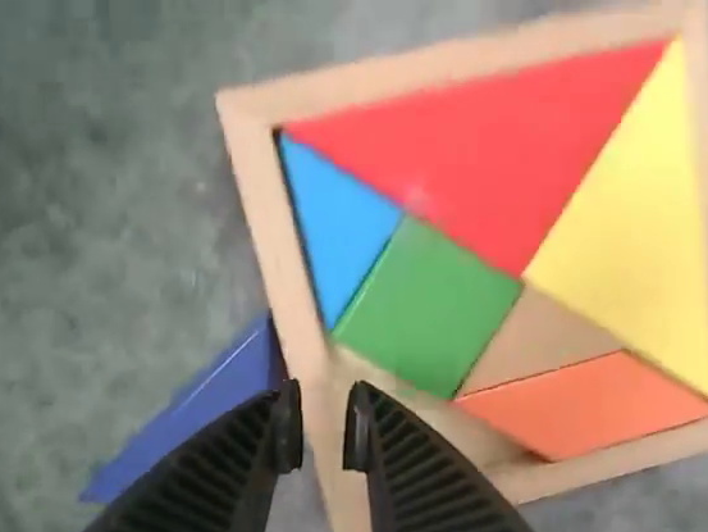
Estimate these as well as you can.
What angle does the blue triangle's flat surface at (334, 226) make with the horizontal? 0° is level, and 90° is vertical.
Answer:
4 degrees.
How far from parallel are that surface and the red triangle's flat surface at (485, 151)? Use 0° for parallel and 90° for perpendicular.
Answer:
1 degree.
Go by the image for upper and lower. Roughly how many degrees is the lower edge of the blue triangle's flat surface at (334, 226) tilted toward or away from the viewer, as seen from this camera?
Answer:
4 degrees away.
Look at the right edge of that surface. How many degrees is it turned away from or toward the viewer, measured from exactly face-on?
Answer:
5 degrees away.
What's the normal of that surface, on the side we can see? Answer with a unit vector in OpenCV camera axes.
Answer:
x=0.12, y=0.15, z=-0.98
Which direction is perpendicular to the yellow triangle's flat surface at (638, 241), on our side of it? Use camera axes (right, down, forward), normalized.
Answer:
x=0.12, y=0.12, z=-0.99
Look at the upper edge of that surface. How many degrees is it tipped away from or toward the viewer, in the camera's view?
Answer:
6 degrees toward.
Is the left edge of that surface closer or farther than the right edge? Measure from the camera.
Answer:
Closer.
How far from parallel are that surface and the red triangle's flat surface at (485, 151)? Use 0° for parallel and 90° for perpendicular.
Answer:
1 degree.
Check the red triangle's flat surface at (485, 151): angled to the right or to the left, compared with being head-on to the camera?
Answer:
Right.
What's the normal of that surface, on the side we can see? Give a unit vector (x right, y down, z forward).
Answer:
x=0.13, y=0.12, z=-0.98
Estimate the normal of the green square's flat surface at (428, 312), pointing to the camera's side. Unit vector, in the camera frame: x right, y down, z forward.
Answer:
x=0.14, y=0.13, z=-0.98
